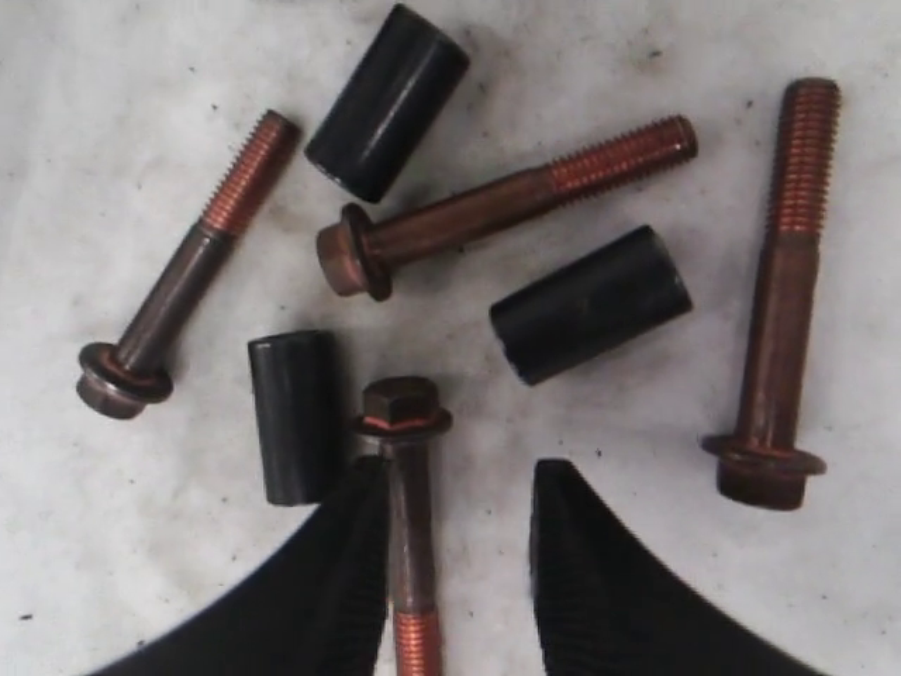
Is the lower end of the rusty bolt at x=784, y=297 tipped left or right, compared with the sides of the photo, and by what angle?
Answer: Left by 8 degrees.
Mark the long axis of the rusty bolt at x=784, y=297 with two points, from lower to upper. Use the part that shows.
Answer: x=757, y=506 and x=814, y=79
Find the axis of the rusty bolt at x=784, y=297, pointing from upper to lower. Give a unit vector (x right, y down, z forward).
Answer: [-0.11, 0.99, 0.08]
